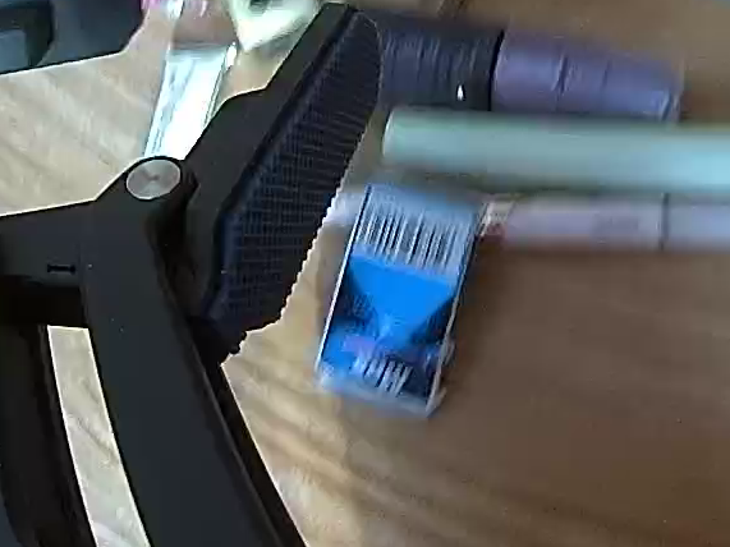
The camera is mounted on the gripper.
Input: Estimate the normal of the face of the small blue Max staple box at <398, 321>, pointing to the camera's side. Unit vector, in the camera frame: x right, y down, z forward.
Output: x=-0.31, y=-0.04, z=-0.95
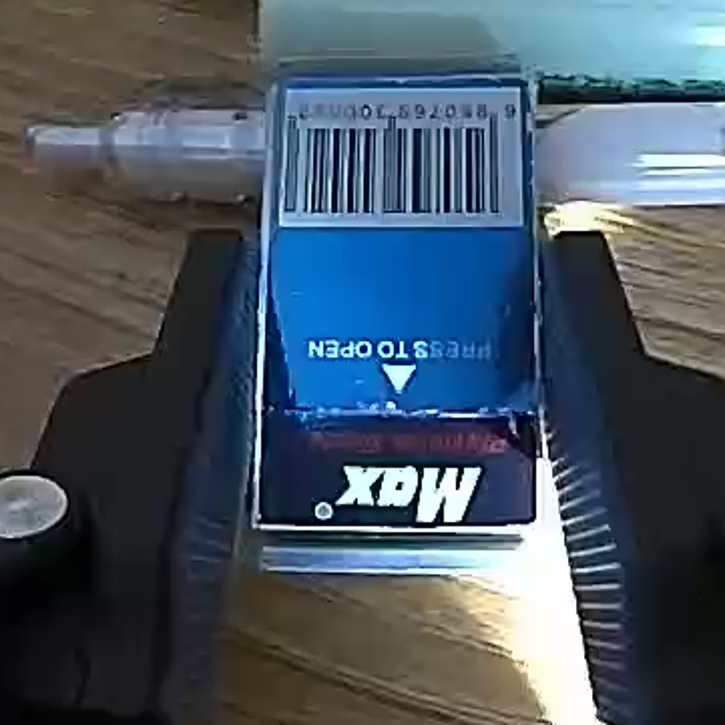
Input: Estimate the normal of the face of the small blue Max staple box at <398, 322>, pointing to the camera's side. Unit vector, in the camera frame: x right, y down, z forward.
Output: x=-0.05, y=-0.16, z=-0.99
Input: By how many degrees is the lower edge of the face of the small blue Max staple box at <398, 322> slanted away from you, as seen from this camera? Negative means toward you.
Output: -11
